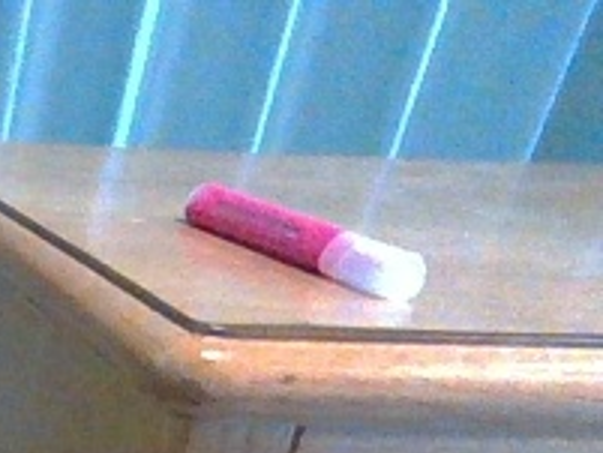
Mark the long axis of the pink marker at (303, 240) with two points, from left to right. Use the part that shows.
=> (189, 198) and (422, 285)
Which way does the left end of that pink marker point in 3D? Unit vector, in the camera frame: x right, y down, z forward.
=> (-0.55, -0.25, 0.80)
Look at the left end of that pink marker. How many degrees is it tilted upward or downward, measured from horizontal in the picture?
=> Upward by 21°
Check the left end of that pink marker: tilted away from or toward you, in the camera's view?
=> Away from me
